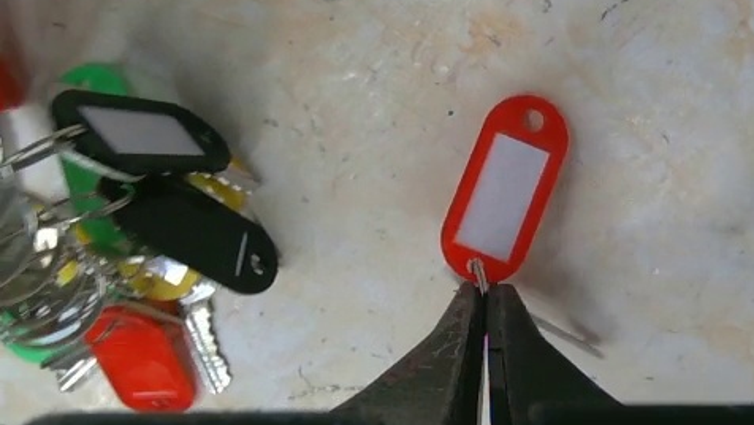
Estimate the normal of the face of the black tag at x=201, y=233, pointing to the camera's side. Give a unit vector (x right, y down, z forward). [0.76, -0.24, -0.60]
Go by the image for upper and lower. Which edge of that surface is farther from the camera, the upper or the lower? upper
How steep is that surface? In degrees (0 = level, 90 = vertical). 74 deg
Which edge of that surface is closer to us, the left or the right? left
